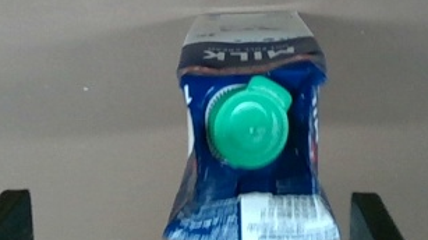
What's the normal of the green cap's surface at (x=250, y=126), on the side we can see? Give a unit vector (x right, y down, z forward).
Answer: [0.00, 0.22, -0.98]
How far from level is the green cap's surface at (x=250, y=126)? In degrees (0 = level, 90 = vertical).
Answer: 6°.
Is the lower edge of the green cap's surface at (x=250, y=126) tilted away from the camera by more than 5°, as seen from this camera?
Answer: Yes.
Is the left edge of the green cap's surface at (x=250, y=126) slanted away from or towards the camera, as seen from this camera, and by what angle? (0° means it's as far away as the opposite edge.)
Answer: 4° towards.
